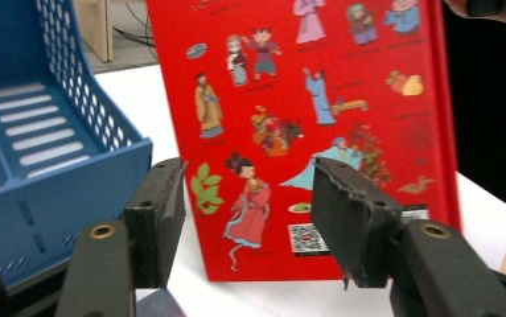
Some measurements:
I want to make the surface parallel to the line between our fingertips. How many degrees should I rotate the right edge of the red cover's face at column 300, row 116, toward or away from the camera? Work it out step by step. Normal (right, down, forward): [-0.20, 0.18, -0.96]
Line between the fingertips: [1.00, 0.00, 0.10]
Result: turn it away from the camera by 17 degrees
